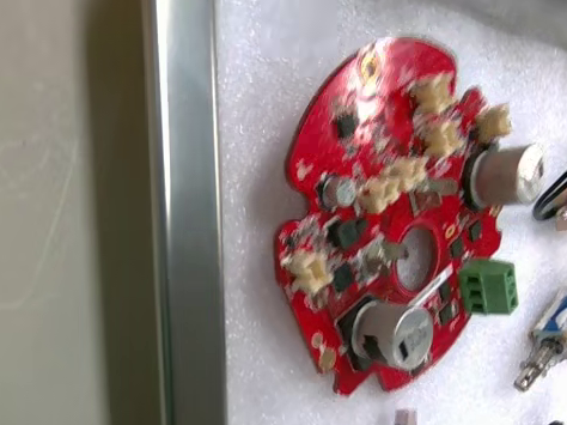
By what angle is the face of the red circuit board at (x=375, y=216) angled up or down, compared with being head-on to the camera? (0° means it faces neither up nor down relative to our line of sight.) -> 2 degrees down.
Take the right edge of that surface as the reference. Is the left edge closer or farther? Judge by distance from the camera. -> Closer.
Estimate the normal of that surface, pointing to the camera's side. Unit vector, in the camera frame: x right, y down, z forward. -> x=0.58, y=-0.01, z=-0.81
